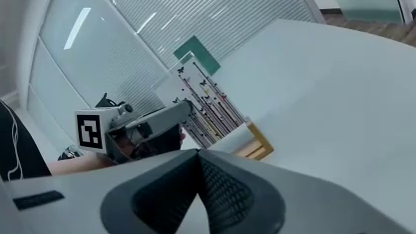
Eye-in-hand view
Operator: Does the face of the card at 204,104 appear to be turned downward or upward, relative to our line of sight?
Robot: Down
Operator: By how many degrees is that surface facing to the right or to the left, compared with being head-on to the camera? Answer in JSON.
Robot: {"direction": "left", "degrees": 4}
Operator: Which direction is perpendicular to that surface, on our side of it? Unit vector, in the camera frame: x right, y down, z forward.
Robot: [-0.04, 0.24, -0.97]
